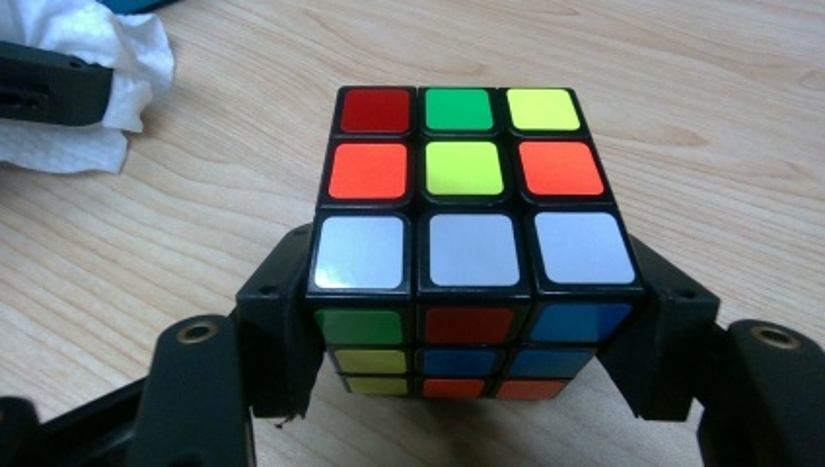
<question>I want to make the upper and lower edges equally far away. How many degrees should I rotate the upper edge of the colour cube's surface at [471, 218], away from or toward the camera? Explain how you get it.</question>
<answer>Normal (right, down, forward): [0.01, -0.54, -0.84]
Result: turn it 35 degrees toward the camera</answer>
